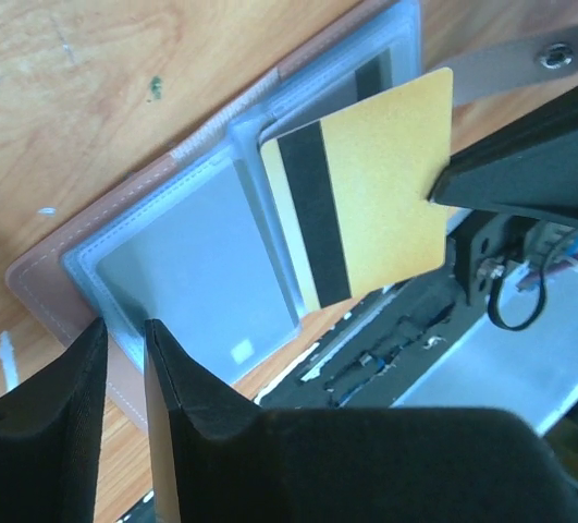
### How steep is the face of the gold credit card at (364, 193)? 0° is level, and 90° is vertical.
27°

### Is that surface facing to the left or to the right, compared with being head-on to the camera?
right

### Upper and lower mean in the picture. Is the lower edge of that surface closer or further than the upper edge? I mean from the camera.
further

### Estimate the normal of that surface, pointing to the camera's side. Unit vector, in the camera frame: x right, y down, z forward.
(0.29, 0.62, -0.73)

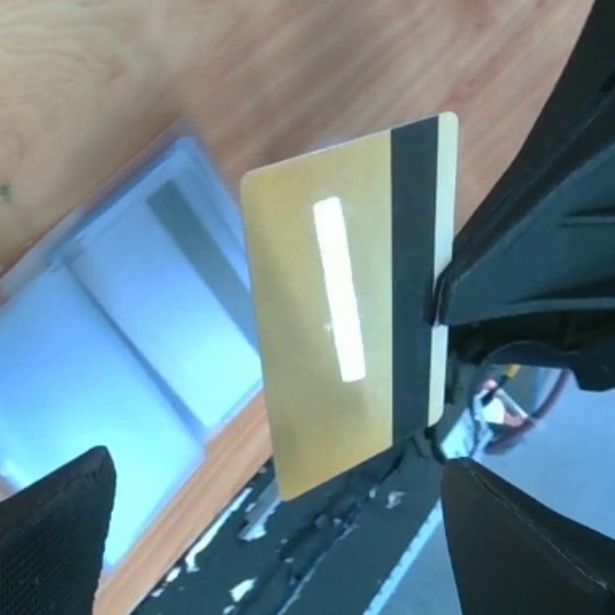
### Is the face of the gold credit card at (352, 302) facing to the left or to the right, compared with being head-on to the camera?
right

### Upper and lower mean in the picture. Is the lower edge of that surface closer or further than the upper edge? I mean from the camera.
further

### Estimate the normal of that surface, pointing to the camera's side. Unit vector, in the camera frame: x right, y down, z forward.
(0.55, 0.34, -0.77)

